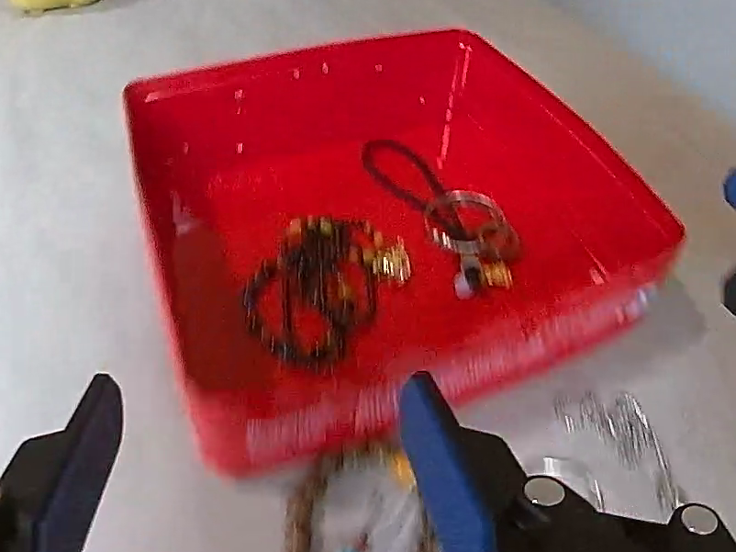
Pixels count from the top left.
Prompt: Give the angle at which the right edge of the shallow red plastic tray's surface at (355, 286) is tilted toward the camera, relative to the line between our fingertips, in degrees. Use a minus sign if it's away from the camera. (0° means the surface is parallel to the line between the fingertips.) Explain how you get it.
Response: Normal (right, down, forward): [0.10, -0.66, -0.75]
Line between the fingertips: [0.98, 0.00, 0.20]
Result: 3

